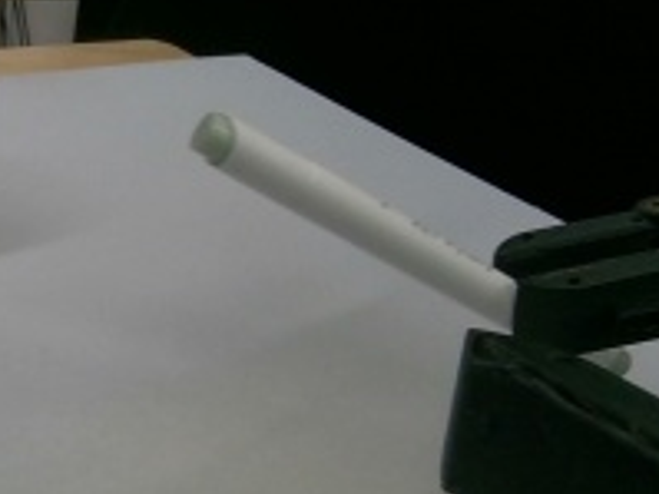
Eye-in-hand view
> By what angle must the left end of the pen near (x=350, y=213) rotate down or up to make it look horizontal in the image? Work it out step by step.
Ends: left (x=197, y=125); right (x=522, y=313)
Result: turn it down by 30°
